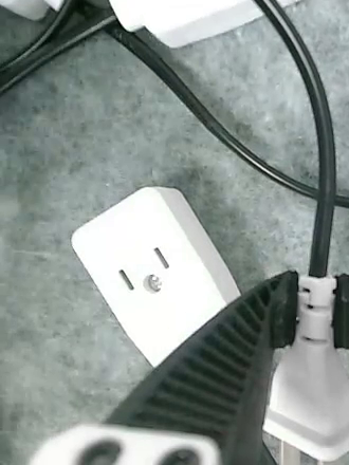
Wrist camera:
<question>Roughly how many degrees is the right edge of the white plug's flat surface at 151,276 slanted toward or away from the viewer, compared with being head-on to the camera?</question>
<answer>26 deg toward</answer>
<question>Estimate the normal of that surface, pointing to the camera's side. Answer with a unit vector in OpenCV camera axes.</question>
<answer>(-0.40, 0.11, -0.91)</answer>
